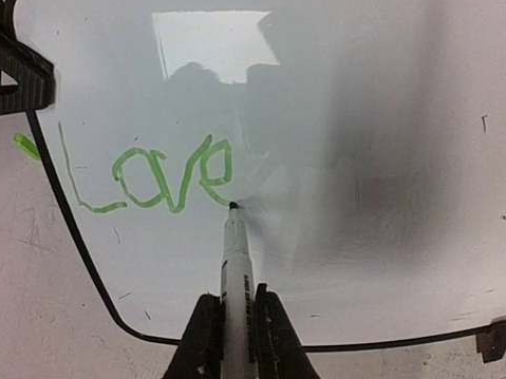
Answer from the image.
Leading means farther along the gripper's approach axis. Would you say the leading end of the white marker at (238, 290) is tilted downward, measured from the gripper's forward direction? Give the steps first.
Ends: upper (234, 202); lower (241, 378)
Axis, lower to upper (right, down, forward): (-0.06, -0.37, 0.93)
Fingers: (-0.04, -0.59, 0.81)
Result: yes
